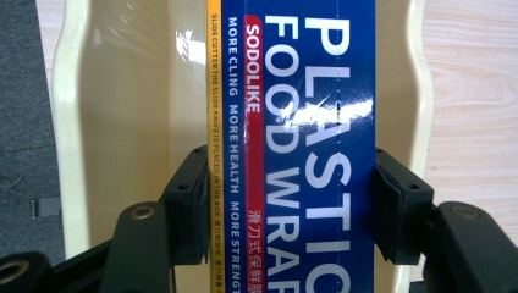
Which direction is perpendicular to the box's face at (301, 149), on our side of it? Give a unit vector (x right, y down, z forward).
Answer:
(0.07, 0.04, -1.00)
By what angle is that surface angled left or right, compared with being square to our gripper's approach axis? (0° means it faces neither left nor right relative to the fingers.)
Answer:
4° right
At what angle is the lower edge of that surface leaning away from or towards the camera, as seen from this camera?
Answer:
3° away
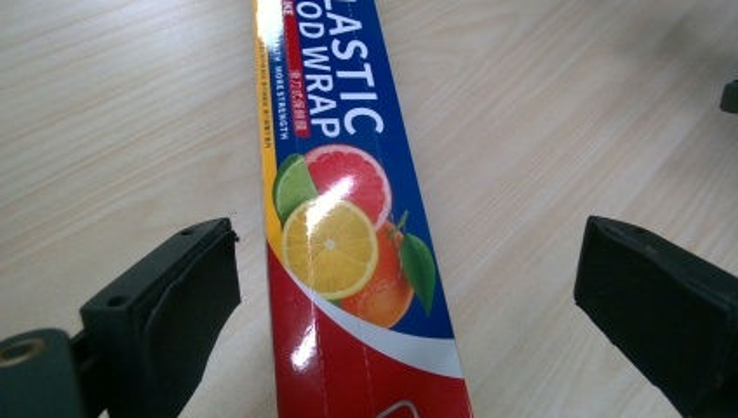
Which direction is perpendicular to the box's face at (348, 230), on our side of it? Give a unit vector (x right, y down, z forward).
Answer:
(0.14, -0.38, -0.91)
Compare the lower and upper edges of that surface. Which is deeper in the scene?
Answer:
upper
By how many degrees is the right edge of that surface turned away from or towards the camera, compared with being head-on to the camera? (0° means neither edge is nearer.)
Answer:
6° away
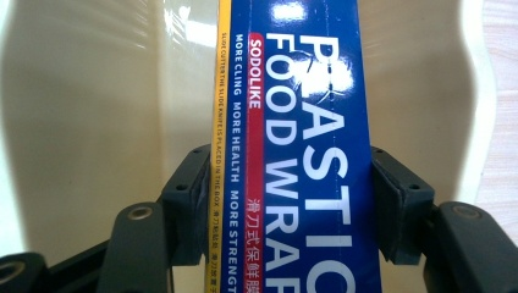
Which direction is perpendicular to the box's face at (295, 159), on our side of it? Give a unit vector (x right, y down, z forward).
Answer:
(0.05, -0.20, -0.98)
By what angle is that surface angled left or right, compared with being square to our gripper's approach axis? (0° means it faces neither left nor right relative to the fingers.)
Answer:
3° right
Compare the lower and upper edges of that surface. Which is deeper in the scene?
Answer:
upper
